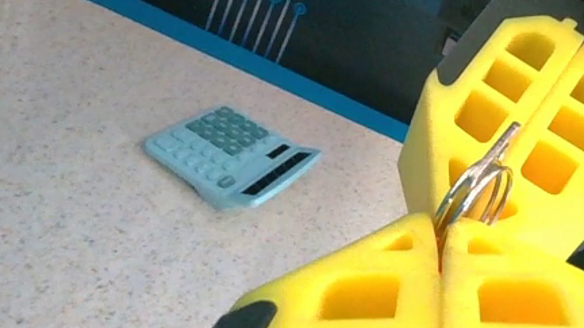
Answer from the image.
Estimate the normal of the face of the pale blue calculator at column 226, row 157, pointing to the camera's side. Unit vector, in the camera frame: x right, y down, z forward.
x=0.18, y=-0.76, z=-0.62

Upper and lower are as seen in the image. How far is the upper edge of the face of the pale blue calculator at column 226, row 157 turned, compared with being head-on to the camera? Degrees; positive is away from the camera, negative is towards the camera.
51

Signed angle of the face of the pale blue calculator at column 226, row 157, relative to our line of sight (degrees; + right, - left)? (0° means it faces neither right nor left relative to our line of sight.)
11

